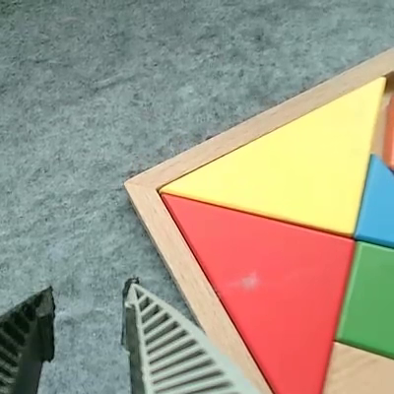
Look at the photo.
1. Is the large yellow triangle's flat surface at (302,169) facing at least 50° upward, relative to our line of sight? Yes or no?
no
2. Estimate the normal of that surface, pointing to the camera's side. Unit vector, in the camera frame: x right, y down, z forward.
(-0.01, -0.46, -0.89)
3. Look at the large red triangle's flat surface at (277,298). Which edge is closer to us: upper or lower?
lower
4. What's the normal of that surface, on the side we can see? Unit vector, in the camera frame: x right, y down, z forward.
(-0.03, -0.43, -0.90)
